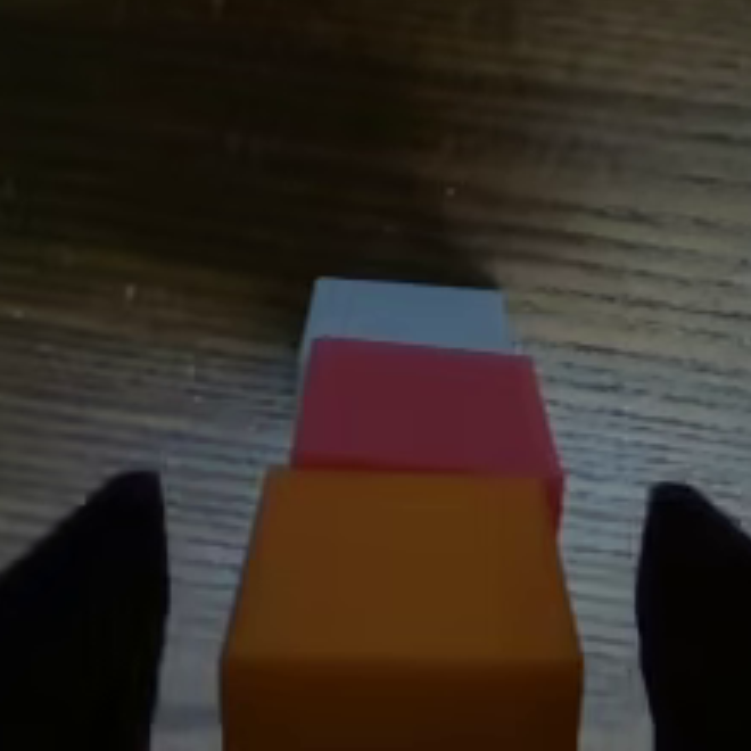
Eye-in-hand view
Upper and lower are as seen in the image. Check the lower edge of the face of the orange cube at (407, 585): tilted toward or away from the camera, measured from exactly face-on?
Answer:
Toward.
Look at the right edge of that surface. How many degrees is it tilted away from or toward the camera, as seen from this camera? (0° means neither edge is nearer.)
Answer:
5 deg away.
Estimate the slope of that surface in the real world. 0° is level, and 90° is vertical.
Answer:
84 deg.
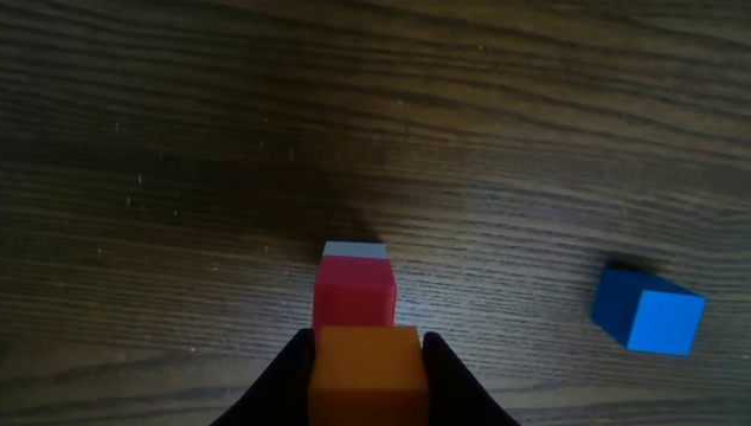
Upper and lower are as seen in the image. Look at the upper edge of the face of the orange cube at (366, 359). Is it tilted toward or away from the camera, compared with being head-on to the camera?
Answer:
Away.
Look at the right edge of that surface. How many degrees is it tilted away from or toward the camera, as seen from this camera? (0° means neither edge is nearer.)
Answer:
2 deg away.
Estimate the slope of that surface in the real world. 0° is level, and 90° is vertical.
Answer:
75 deg.
